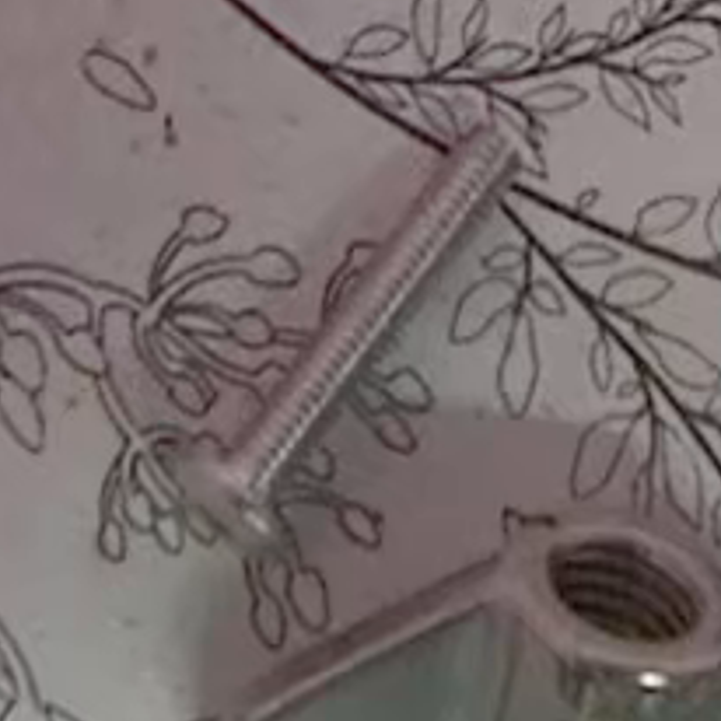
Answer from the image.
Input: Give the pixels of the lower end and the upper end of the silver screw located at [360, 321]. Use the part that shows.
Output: [206, 531] and [507, 122]
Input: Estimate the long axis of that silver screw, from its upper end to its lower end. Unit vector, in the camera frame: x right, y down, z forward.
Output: [-0.61, 0.76, -0.22]
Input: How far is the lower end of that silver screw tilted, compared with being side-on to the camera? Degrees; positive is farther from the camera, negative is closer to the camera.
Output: -14
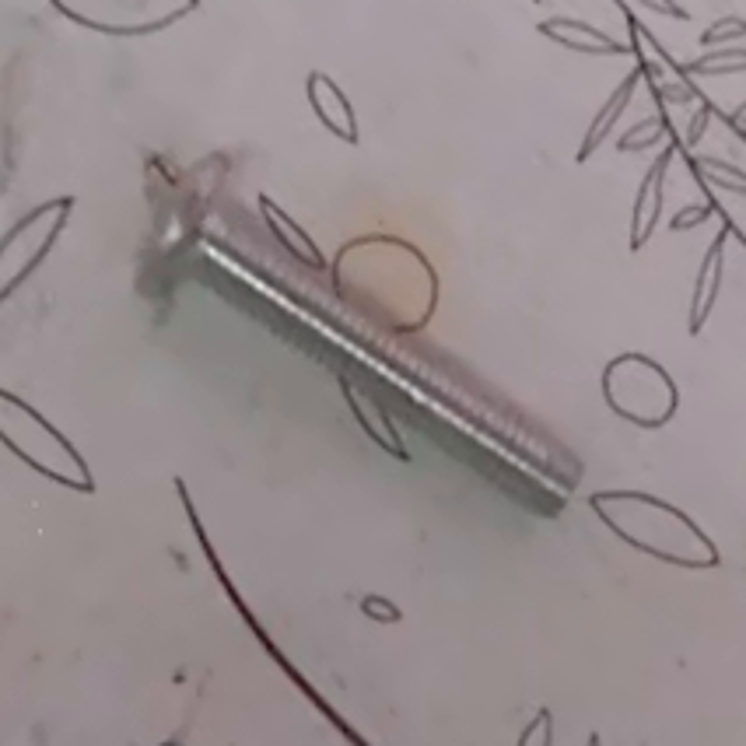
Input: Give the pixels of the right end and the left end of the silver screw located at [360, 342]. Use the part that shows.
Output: [575, 492] and [132, 185]
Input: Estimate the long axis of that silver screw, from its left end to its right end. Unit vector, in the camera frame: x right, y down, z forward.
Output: [0.84, 0.54, 0.01]
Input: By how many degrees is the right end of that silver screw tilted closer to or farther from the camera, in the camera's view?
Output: 0°
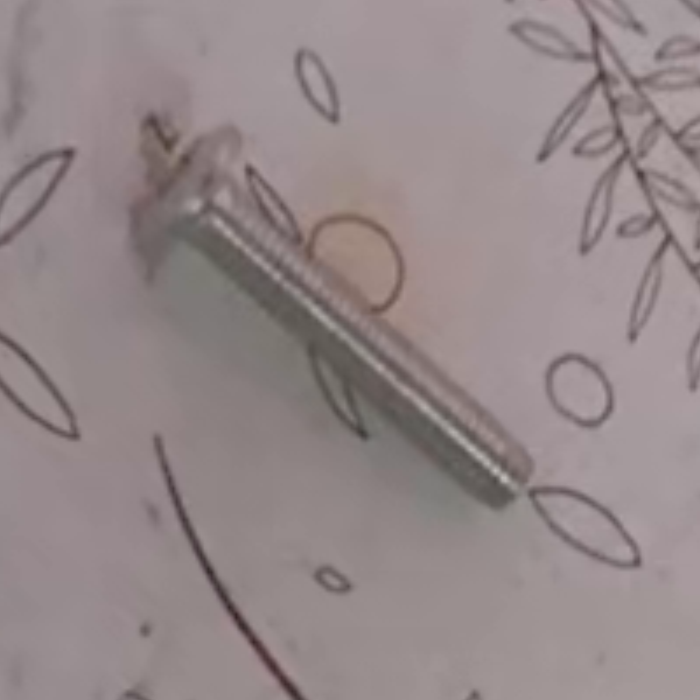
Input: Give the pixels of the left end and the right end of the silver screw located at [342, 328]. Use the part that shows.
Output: [154, 154] and [524, 498]
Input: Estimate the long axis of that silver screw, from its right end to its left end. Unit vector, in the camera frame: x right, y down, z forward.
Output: [-0.75, -0.65, -0.13]
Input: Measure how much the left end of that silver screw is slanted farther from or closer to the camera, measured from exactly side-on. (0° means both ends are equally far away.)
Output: 7° closer to the camera
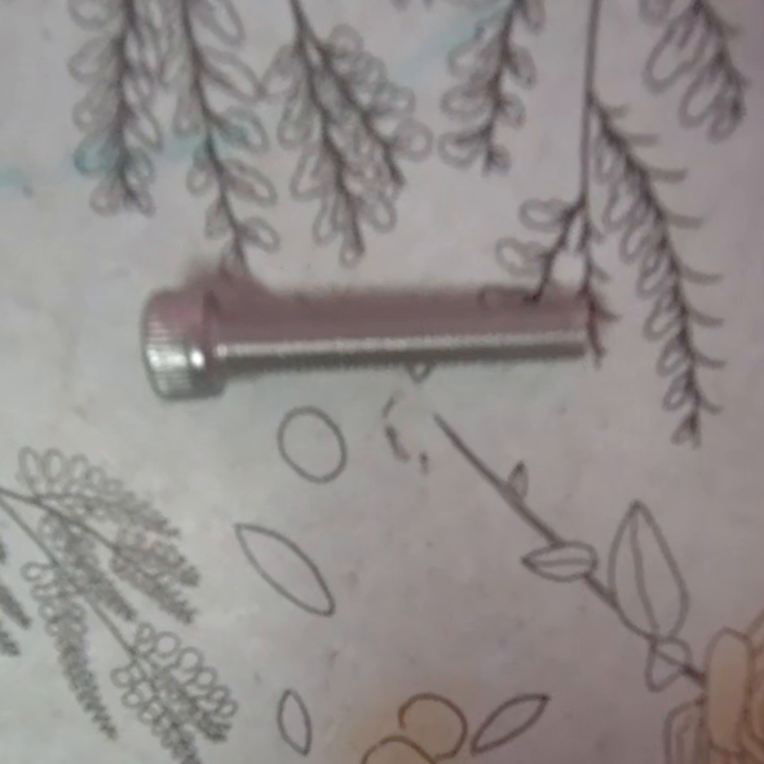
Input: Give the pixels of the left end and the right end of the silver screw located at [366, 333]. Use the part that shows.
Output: [141, 338] and [587, 329]
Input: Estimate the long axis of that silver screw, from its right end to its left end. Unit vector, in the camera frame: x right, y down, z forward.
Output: [-0.99, 0.02, 0.12]
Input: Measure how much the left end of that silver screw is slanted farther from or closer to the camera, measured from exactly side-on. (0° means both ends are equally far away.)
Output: 8° farther from the camera
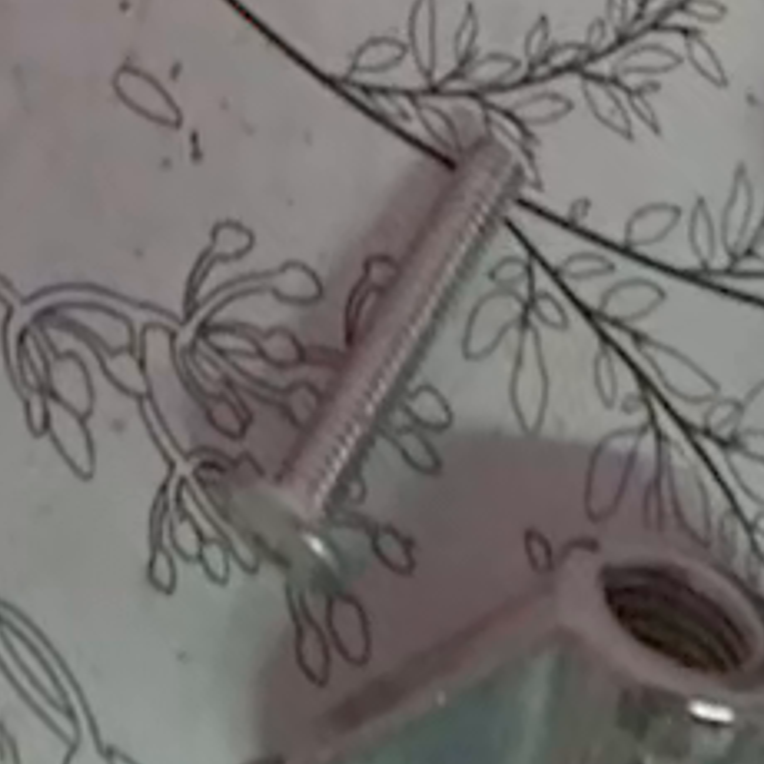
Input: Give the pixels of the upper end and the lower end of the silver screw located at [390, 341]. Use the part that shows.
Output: [500, 127] and [272, 569]
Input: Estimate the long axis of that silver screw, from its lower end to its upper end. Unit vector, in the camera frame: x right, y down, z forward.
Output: [0.50, -0.80, 0.32]
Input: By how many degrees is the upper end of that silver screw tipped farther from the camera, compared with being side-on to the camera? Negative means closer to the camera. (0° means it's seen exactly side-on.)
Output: 20
